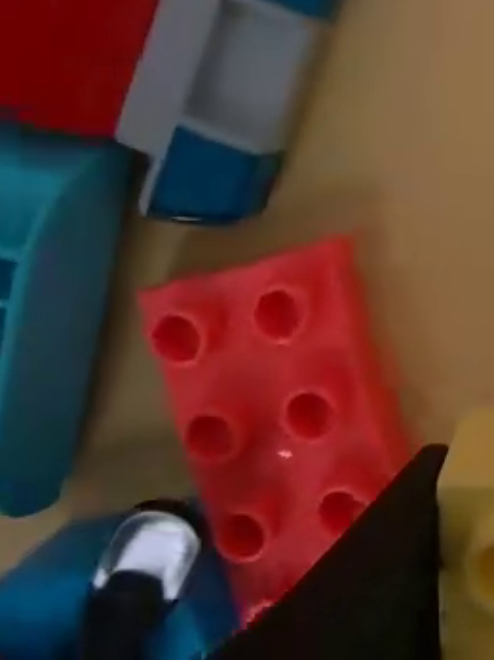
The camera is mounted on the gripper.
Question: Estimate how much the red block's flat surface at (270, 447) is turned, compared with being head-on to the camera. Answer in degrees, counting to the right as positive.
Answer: -23

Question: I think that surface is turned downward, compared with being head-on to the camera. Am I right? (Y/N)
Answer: Y

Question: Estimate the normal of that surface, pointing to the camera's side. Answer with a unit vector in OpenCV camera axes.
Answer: (-0.41, 0.22, -0.89)

